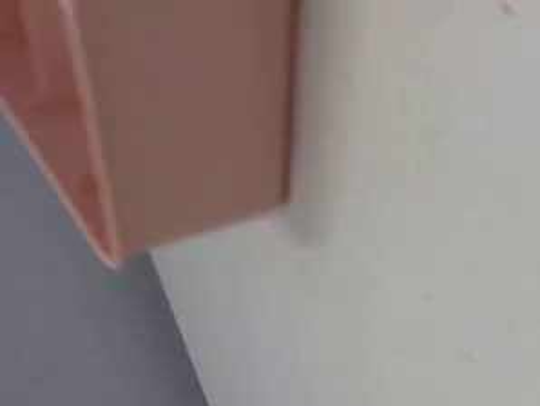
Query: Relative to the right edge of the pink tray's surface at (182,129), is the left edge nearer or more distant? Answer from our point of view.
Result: Nearer.
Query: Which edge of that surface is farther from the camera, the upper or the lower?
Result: The lower edge.
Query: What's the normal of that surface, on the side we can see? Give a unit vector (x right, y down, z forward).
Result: x=0.54, y=0.60, z=-0.59
